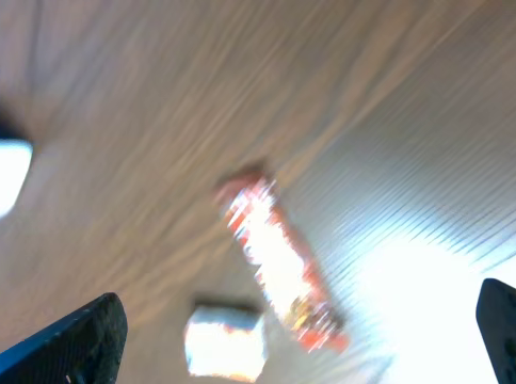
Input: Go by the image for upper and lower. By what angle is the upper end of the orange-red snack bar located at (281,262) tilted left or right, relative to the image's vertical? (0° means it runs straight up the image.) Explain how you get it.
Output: Ends: upper (237,175); lower (329,357)
Result: left by 27°
